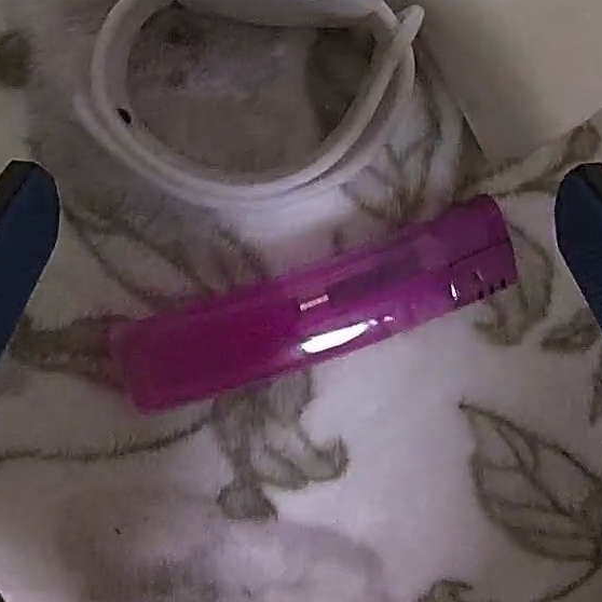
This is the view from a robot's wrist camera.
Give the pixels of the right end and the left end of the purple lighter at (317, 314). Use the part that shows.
(511, 235) and (117, 373)

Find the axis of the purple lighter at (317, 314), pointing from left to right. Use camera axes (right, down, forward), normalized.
(0.94, -0.34, -0.05)

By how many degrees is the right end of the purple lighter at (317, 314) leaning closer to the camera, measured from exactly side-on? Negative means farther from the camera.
2

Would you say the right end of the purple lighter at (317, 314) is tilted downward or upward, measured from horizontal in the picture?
Up

